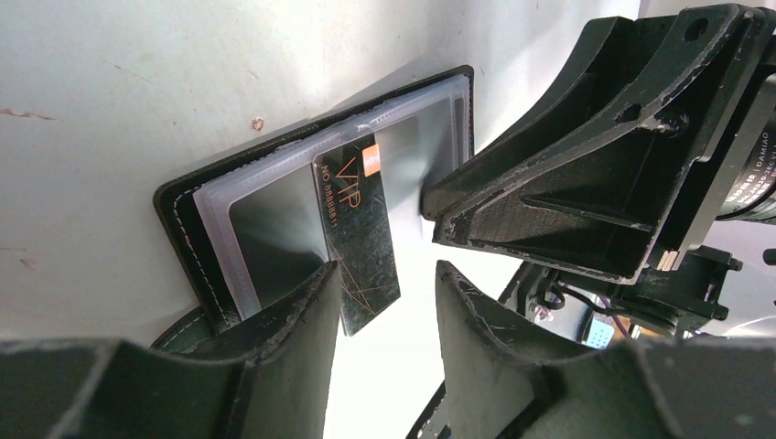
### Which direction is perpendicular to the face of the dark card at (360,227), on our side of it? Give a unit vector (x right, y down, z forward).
x=0.77, y=0.27, z=-0.58

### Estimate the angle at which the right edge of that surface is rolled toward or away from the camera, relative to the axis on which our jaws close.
51 deg away

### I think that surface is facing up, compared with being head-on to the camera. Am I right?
No

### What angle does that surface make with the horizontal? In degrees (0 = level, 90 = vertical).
0 deg

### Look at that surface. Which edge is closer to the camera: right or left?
Left

